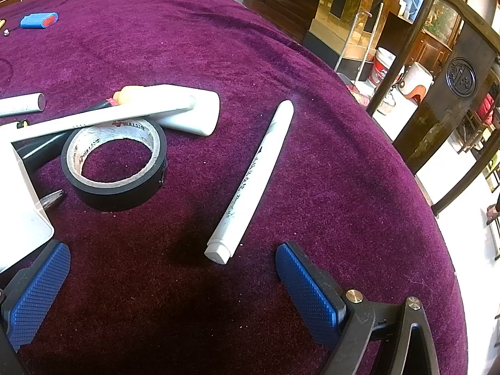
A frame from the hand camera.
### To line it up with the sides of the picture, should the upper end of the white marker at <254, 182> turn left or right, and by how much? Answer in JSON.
{"turn": "left", "degrees": 25}

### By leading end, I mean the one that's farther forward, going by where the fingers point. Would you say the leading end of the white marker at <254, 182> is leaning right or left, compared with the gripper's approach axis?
right

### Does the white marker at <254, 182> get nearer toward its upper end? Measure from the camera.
nope

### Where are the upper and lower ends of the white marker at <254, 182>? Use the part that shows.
<289, 100> and <213, 261>

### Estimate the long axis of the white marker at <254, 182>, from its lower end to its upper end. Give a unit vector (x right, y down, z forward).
(0.35, -0.72, 0.59)

